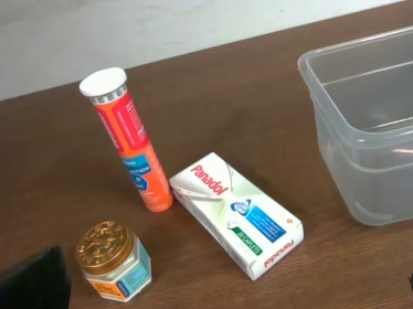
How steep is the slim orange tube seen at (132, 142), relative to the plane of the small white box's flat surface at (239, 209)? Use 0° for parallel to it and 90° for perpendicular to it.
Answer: 88 deg
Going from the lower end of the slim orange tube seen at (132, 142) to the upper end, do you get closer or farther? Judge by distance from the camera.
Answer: closer
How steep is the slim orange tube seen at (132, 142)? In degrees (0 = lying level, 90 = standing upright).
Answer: 87 deg
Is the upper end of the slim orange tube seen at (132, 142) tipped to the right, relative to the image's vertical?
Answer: nope
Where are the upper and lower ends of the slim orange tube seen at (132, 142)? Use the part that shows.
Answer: (96, 71) and (165, 209)
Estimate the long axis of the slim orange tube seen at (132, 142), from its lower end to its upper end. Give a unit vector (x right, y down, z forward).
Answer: x=-0.23, y=-0.71, z=-0.67
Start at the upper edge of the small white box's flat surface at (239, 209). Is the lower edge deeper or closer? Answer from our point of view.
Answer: closer
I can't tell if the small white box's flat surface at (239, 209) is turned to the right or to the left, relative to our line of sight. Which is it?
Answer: to the left
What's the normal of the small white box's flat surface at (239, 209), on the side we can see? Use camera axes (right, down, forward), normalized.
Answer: x=-0.23, y=-0.73, z=-0.64
